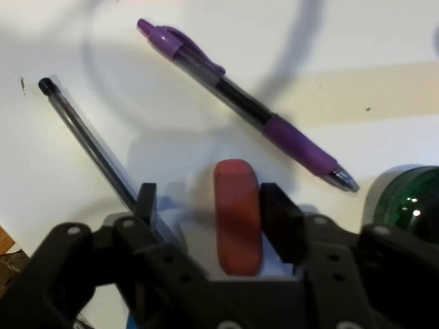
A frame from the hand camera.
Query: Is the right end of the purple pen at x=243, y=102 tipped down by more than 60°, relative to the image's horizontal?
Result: no
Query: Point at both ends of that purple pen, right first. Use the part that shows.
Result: x=354, y=193 and x=140, y=18
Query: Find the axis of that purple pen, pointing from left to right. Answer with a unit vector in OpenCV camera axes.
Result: x=0.75, y=0.66, z=0.01
